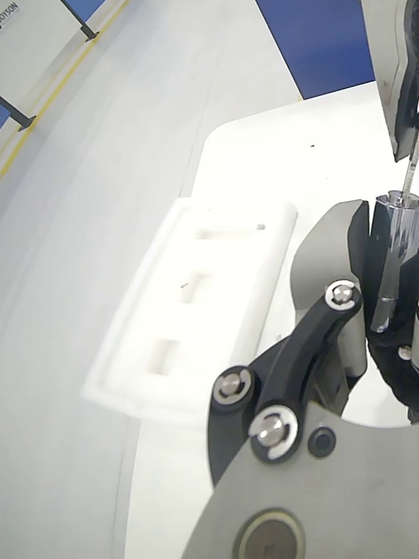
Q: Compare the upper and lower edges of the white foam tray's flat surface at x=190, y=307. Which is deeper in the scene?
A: Upper.
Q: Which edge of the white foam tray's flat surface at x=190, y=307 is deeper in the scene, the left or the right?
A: Left.
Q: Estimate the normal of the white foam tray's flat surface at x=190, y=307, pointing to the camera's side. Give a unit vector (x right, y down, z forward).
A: (-0.58, -0.41, -0.71)
